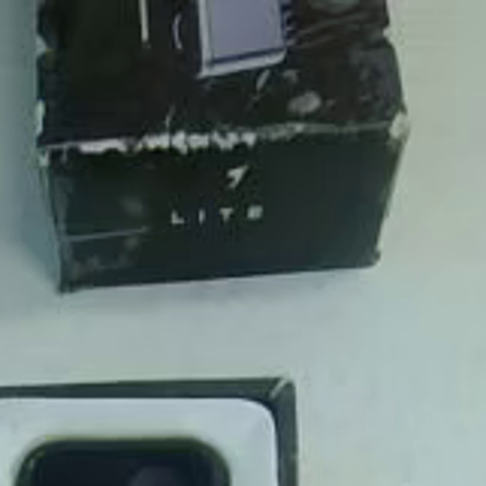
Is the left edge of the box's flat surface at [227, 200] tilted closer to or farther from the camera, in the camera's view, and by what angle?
7° closer to the camera

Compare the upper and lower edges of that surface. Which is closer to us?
The upper edge

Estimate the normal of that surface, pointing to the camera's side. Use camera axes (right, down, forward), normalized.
[0.10, 0.67, -0.73]

